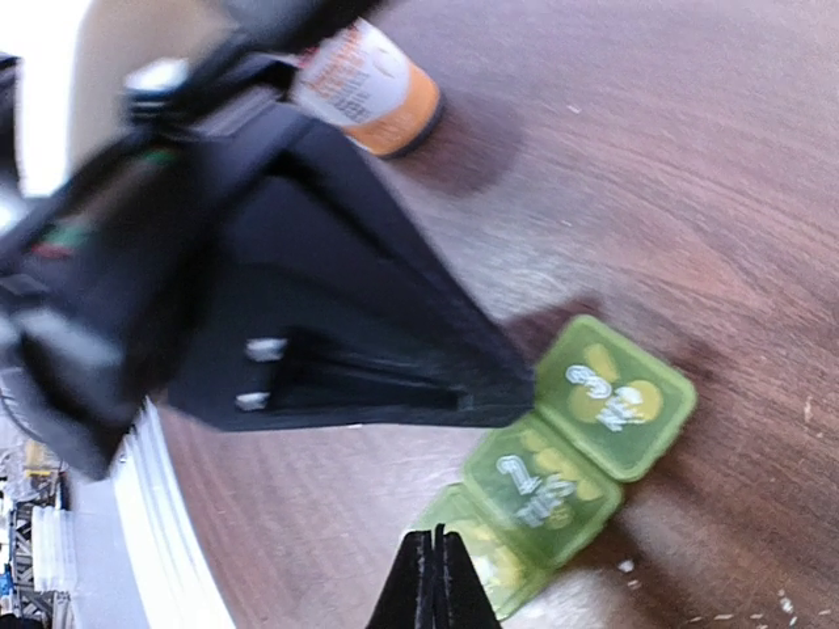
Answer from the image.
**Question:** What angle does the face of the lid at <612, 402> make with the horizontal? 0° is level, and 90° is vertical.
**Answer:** 3 deg

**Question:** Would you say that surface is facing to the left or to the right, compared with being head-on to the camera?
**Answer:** to the left

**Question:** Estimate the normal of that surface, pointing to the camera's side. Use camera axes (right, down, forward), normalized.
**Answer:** [-0.59, -0.34, -0.73]

